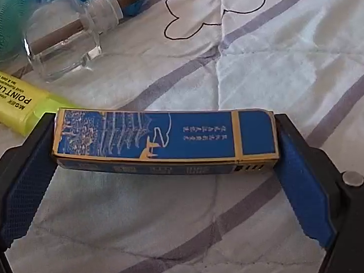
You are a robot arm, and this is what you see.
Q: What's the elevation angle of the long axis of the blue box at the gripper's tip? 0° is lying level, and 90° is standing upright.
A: 9°
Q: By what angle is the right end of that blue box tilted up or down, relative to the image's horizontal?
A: 2° down
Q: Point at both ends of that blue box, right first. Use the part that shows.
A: column 280, row 142 and column 52, row 136
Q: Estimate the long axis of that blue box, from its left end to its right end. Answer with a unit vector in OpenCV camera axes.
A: x=1.00, y=0.02, z=0.03
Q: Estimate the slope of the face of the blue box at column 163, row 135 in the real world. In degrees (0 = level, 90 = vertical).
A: 9°
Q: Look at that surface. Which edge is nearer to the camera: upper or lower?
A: lower
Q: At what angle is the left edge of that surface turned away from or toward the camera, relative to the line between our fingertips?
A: 1° away
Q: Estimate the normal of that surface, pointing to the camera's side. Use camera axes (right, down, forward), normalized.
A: x=0.04, y=-0.44, z=-0.90
